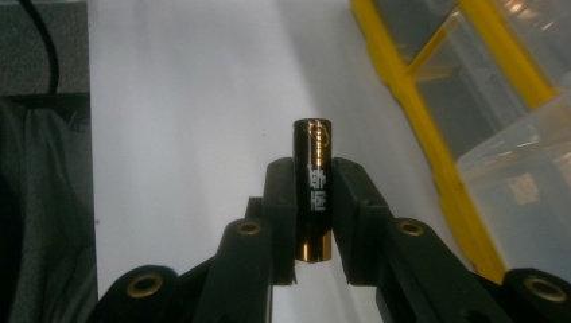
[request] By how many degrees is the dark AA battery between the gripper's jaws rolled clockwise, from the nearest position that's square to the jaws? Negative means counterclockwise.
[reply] 0
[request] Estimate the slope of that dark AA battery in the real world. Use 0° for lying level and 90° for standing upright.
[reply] 16 deg
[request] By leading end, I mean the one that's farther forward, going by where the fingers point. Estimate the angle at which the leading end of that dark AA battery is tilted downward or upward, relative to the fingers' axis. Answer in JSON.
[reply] {"direction": "up", "degrees": 64}
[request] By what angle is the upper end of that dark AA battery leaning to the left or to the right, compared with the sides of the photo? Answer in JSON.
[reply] {"direction": "none", "degrees": 0}
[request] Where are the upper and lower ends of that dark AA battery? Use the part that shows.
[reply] (x=313, y=119) and (x=314, y=261)
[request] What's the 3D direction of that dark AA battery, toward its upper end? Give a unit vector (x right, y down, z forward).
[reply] x=0.01, y=-0.99, z=0.14
